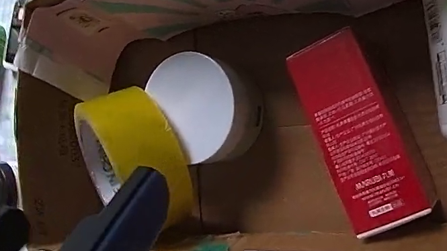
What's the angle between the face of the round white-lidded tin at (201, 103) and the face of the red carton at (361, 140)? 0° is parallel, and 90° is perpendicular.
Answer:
8 deg
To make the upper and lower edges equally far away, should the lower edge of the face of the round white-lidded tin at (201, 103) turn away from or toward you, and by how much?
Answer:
turn it away from me by 6 deg
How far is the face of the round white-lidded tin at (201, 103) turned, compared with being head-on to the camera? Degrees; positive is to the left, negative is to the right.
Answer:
31
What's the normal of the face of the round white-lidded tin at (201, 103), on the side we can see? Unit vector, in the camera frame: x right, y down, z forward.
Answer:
(-0.46, -0.03, -0.89)
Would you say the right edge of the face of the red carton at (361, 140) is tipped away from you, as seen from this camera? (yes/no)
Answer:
no
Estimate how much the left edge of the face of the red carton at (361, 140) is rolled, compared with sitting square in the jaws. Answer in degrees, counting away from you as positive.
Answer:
19
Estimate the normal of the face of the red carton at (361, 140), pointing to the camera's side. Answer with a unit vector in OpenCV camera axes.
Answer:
(-0.58, -0.02, -0.82)
